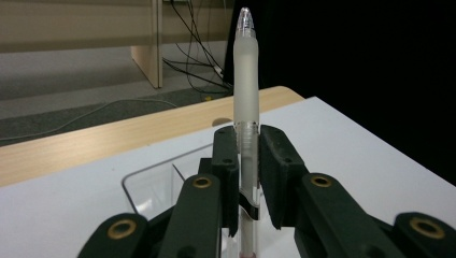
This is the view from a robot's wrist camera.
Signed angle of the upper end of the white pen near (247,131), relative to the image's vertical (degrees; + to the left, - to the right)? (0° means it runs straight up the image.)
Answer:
1
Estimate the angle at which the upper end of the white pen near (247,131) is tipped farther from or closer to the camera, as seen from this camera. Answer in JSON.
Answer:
{"direction": "farther", "degrees": 5}
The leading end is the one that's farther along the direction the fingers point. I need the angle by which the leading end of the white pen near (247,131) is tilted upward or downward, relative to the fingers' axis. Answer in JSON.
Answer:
{"direction": "up", "degrees": 67}
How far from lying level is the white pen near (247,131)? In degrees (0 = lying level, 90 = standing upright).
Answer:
46°
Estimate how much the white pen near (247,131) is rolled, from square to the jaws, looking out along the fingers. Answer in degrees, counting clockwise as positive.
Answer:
-1
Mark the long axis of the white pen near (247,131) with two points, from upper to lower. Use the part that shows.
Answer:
(244,7) and (249,257)
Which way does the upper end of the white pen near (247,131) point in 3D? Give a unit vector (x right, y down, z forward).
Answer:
[-0.01, -1.00, 0.08]
